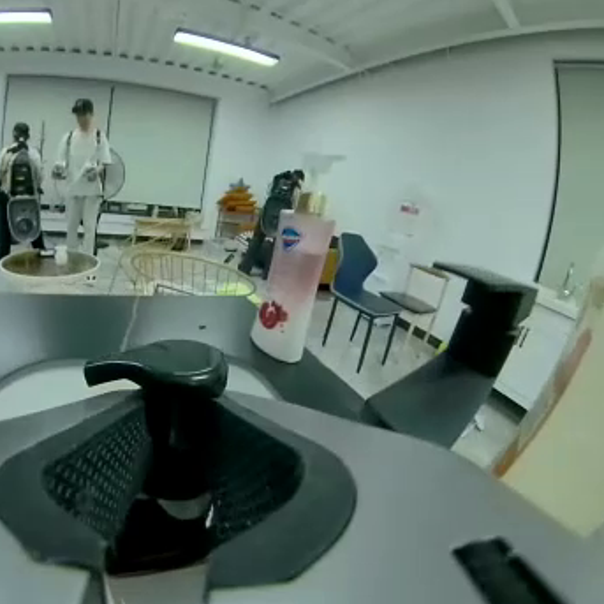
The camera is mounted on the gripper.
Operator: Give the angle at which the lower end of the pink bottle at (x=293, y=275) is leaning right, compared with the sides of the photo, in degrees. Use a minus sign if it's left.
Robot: -13
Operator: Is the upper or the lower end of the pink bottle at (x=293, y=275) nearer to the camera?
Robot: Upper
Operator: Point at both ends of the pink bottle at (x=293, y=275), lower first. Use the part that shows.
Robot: (x=272, y=357) and (x=310, y=191)
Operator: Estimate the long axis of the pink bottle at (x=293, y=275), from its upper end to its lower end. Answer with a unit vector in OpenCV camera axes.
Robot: [-0.24, 0.93, 0.29]
